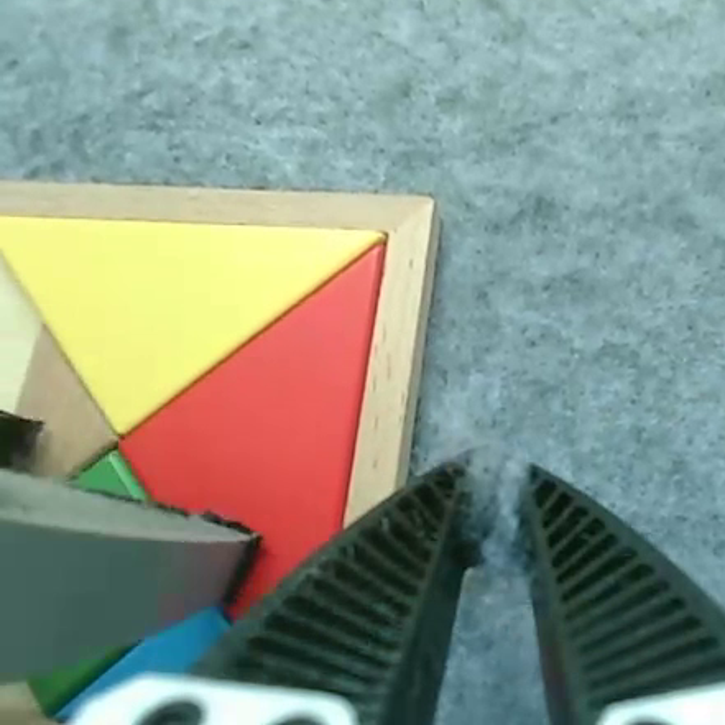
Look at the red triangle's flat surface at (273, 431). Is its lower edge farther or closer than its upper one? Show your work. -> Normal (right, down, forward): [-0.25, -0.28, -0.93]
Result: closer
